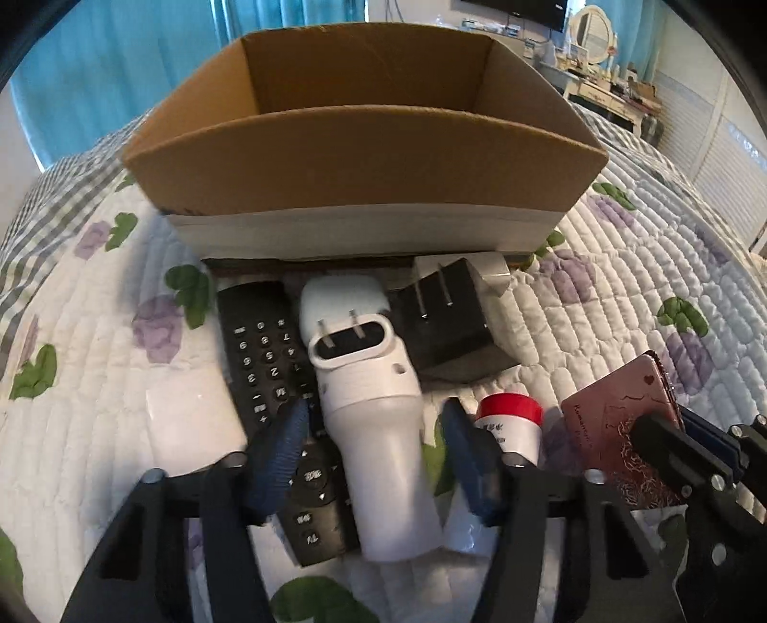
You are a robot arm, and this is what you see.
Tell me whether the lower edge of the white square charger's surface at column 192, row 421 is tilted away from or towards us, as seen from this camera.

Towards us

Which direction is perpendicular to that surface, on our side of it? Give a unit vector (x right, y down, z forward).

[0.19, -0.61, -0.77]

